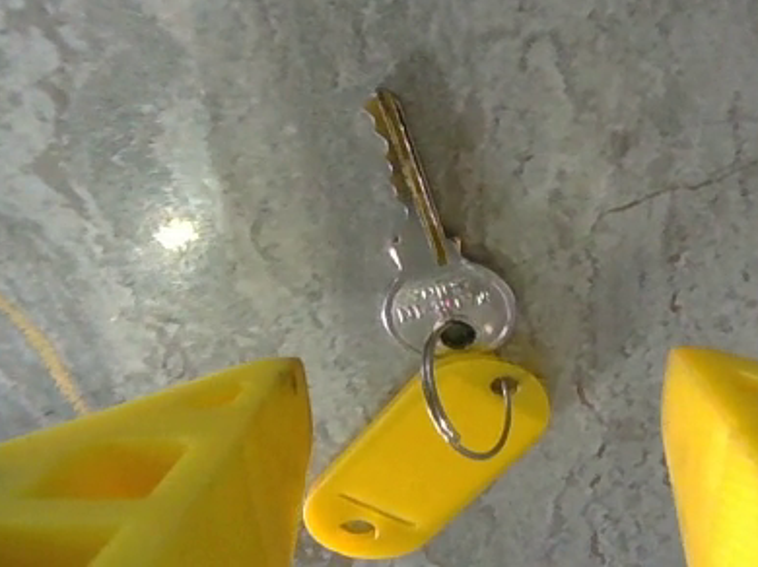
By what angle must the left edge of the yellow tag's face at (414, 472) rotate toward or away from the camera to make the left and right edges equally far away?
turn it toward the camera by 3 deg
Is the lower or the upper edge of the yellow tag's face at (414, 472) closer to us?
upper
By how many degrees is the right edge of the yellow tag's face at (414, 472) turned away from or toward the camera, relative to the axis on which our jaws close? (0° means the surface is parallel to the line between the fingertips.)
away by 1 deg
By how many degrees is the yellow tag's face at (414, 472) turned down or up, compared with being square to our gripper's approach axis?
up by 2 deg
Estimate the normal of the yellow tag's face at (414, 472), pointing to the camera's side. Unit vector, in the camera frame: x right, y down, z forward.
[-0.08, 0.60, -0.80]
